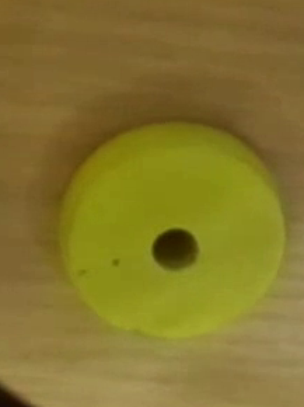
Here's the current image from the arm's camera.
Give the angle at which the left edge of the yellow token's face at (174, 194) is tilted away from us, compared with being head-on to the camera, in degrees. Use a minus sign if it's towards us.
-8

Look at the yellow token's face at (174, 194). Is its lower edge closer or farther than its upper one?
farther

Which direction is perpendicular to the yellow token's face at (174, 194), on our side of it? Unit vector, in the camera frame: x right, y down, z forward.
[0.10, 0.40, -0.91]

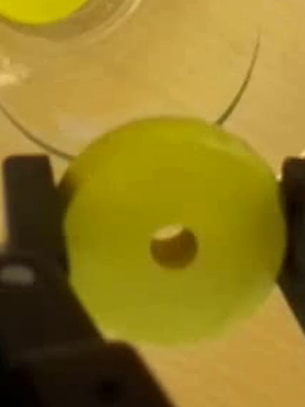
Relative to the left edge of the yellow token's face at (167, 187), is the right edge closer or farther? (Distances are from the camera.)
farther

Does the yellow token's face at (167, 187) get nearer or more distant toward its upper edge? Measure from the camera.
nearer

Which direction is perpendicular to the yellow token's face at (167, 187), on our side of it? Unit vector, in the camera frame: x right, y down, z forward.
[0.14, 0.26, -0.96]

